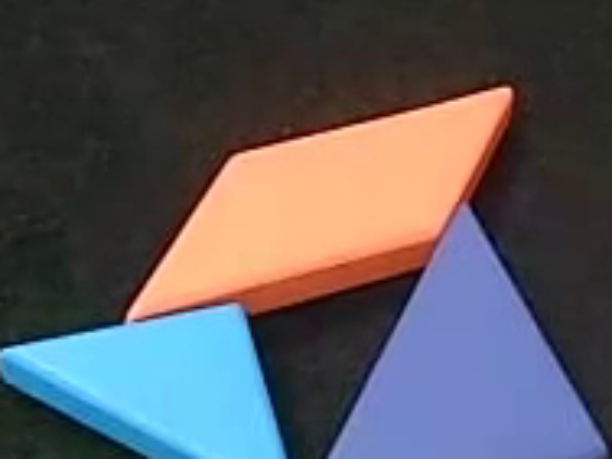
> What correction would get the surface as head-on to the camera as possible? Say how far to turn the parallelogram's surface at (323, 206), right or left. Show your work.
Normal (right, down, forward): x=-0.01, y=-0.67, z=-0.74
Result: 0°
